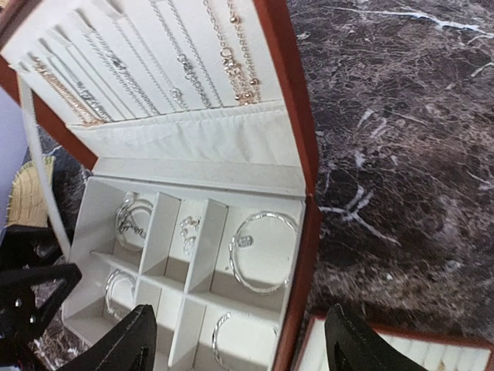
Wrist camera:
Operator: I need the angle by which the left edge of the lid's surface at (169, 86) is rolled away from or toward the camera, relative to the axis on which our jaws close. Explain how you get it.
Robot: Normal (right, down, forward): x=-0.27, y=0.84, z=-0.47
Line between the fingertips: x=1.00, y=-0.01, z=0.02
Result: 17 degrees away from the camera.
